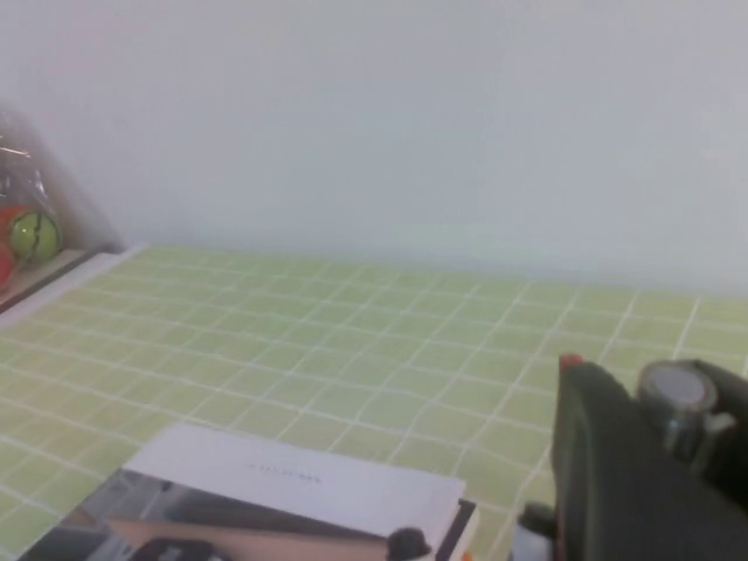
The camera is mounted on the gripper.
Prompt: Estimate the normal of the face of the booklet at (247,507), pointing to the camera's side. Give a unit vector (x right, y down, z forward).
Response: (-0.19, -0.88, -0.44)

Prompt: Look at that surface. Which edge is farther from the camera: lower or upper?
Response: the upper edge

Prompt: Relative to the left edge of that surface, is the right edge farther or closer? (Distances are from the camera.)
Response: closer

